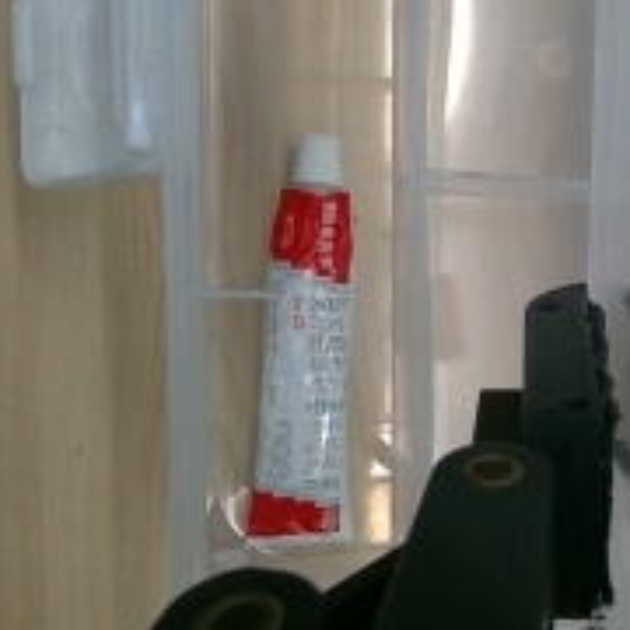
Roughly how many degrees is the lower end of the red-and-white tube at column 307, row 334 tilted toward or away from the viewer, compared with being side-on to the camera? Away by 10 deg
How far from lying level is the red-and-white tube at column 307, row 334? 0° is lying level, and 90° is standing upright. 5 deg
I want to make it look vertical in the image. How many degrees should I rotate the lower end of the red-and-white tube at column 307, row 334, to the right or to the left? Turn it right by 3 deg
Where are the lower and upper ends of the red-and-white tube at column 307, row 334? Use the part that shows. column 298, row 538 and column 318, row 136
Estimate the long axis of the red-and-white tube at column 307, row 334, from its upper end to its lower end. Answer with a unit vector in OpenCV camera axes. [-0.05, 0.99, 0.13]
